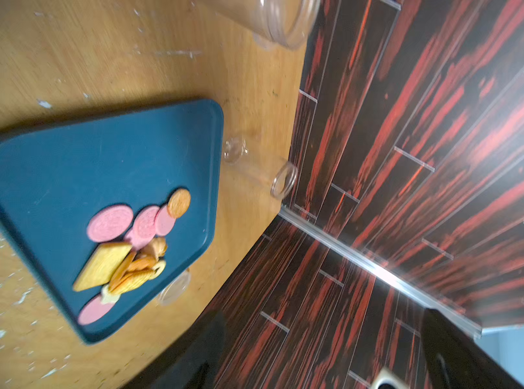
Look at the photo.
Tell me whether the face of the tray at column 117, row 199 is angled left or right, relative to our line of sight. right
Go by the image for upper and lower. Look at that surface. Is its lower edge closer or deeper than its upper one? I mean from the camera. deeper
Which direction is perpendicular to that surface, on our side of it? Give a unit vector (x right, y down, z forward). [0.82, 0.48, -0.32]
